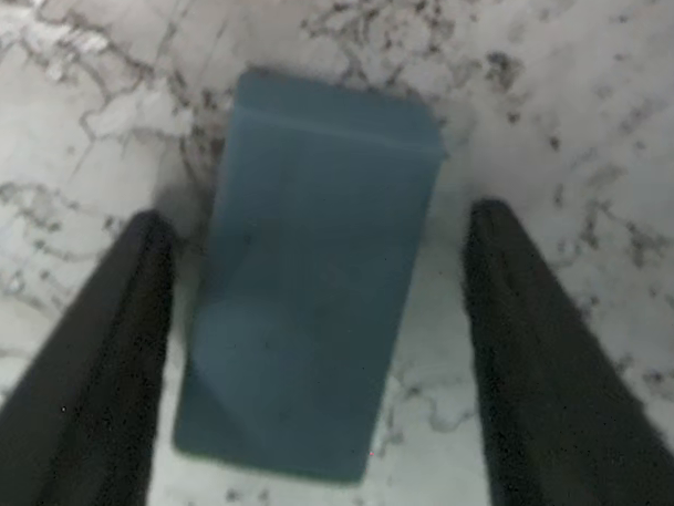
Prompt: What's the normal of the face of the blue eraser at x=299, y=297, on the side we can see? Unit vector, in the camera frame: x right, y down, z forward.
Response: x=-0.03, y=0.60, z=-0.80

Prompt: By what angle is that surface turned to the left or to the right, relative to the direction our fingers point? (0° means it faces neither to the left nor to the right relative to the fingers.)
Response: 2 deg left

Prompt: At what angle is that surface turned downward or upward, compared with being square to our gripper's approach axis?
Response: 17 deg up

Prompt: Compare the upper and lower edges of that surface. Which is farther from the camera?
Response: Lower

